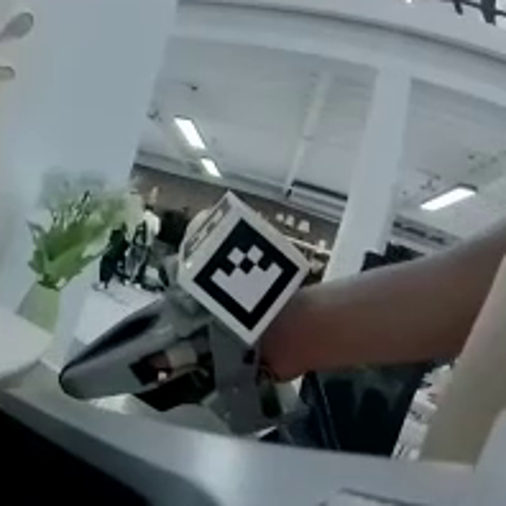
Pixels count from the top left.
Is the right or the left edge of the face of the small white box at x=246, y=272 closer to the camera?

left

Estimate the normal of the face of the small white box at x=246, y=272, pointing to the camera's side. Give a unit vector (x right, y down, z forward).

(0.33, -0.01, -0.94)

